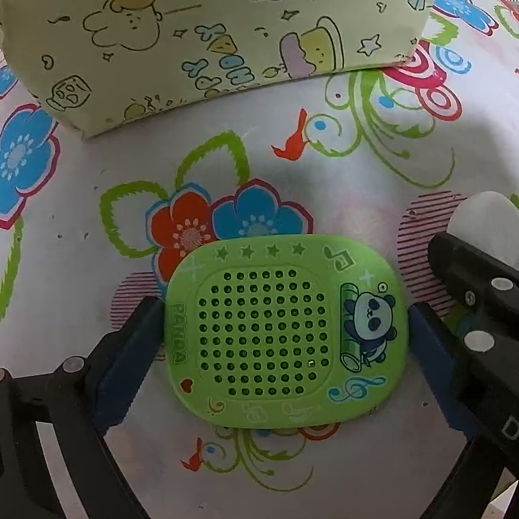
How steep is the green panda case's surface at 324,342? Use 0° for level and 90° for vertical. 2°
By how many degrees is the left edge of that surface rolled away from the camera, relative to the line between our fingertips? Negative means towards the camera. 2
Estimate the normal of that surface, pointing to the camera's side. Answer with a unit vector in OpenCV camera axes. [-0.09, -0.22, -0.97]
